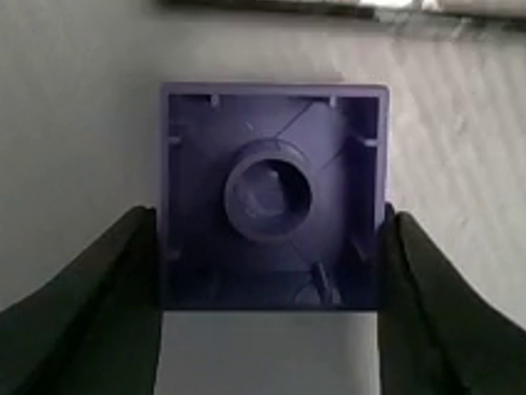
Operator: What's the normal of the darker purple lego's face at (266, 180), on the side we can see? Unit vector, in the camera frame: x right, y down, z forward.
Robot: [0.05, 0.13, -0.99]
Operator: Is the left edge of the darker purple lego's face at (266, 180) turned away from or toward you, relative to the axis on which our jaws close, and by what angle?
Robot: 6° toward
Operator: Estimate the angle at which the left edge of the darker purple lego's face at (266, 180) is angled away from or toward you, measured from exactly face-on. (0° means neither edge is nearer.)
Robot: 3° toward
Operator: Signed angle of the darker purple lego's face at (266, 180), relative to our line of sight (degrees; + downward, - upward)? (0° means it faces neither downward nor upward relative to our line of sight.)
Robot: 6
